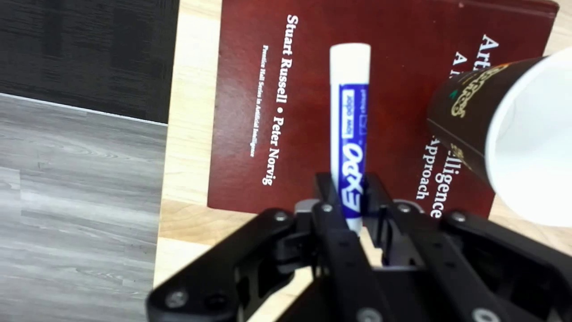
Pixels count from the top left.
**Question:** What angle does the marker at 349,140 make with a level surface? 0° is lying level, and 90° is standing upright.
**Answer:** 6°

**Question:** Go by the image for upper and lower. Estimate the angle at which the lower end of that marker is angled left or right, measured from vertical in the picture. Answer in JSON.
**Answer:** {"direction": "none", "degrees": 0}

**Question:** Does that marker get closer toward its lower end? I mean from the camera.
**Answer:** no

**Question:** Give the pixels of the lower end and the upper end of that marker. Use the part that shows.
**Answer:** 348,233 and 350,43

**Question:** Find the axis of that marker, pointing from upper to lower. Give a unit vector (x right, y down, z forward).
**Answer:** [0.03, 0.98, 0.21]

